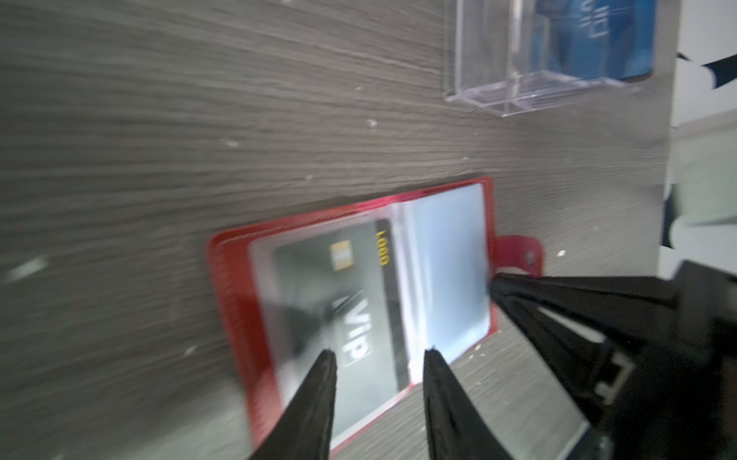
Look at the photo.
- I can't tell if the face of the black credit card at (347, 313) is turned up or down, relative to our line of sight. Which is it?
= down
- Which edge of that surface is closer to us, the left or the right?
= the left edge
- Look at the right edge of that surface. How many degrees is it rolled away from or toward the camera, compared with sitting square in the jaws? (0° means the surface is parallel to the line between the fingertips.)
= 29 degrees away from the camera
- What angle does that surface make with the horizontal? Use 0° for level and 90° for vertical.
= 3 degrees
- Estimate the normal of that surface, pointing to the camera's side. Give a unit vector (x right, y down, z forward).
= [0.48, 0.13, -0.87]
